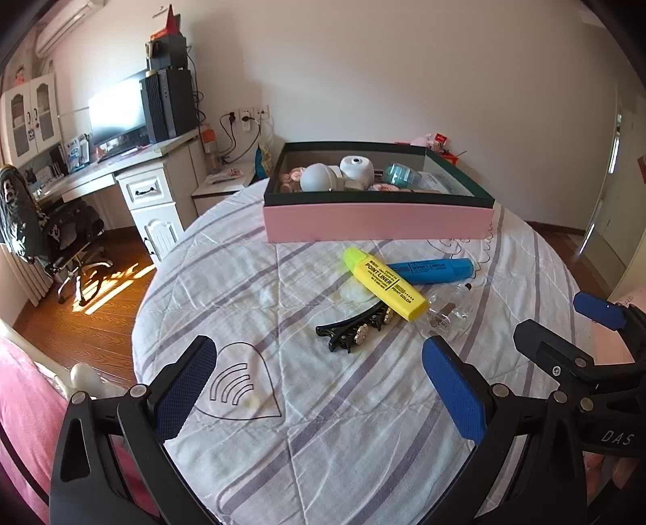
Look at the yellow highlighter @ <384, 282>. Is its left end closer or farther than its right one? Farther
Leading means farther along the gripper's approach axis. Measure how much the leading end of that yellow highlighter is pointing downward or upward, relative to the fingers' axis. Upward by 14 degrees
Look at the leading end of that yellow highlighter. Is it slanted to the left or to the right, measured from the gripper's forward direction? To the left
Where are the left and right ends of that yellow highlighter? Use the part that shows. <345, 250> and <422, 315>
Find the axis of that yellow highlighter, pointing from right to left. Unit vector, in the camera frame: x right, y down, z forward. x=-0.42, y=-0.44, z=0.79
